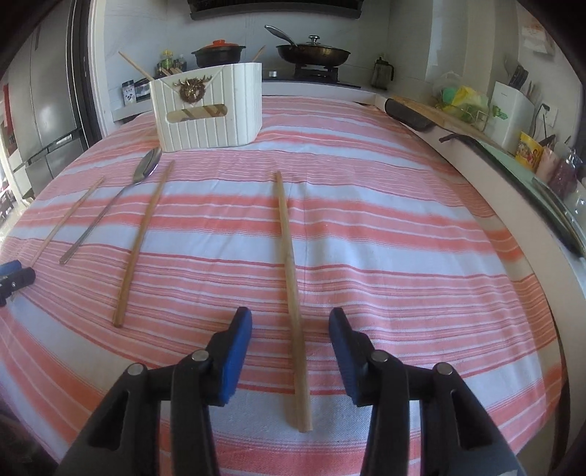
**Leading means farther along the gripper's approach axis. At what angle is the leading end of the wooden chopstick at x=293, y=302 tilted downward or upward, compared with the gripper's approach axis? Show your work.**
Ends: upper x=279, y=170; lower x=307, y=432
Axis, lower to upper (right, down, forward): x=-0.09, y=-0.69, z=0.72
Fingers: x=-0.02, y=-0.19, z=0.98
Result: 33 degrees up

